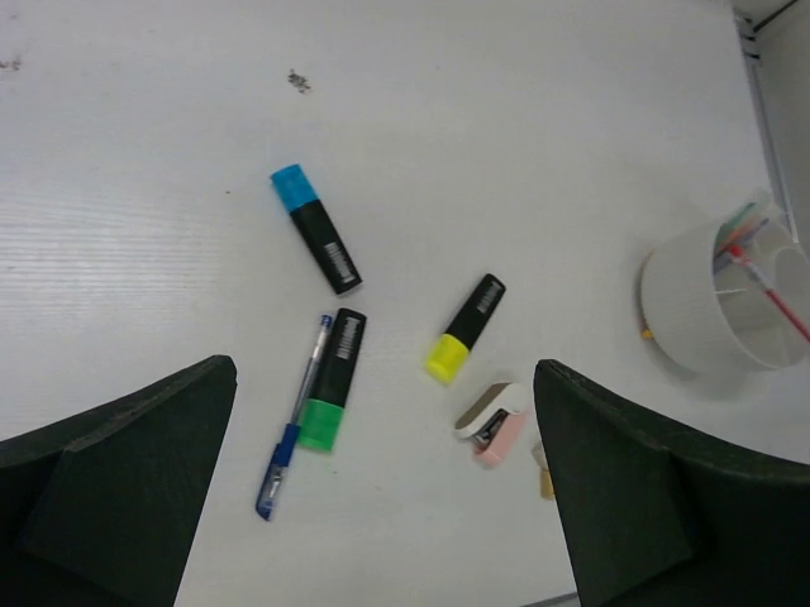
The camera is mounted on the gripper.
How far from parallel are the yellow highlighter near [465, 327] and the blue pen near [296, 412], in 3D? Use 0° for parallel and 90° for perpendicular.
19°

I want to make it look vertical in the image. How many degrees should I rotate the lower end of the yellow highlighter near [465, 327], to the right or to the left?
turn it 33° right

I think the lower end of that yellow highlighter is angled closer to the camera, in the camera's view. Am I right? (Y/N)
Y

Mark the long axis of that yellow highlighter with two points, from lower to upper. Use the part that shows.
[433, 377] and [498, 278]

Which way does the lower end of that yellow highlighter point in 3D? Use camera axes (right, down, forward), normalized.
(-0.54, 0.72, -0.43)

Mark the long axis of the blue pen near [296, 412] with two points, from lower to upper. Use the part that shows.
[261, 518] and [329, 316]

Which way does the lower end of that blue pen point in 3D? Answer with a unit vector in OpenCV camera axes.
(-0.25, 0.89, -0.38)

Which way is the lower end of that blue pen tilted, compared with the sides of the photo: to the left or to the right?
left

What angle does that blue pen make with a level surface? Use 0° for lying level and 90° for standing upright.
4°

